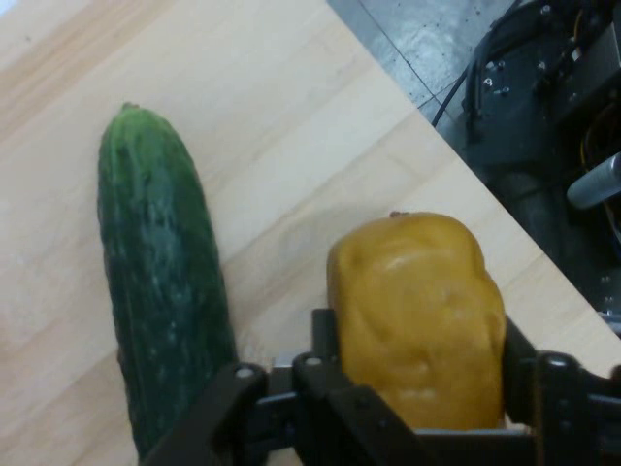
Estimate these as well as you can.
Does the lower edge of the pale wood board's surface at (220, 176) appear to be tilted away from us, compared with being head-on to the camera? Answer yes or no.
no
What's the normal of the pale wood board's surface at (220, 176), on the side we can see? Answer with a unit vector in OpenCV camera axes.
(-0.06, -0.09, -0.99)
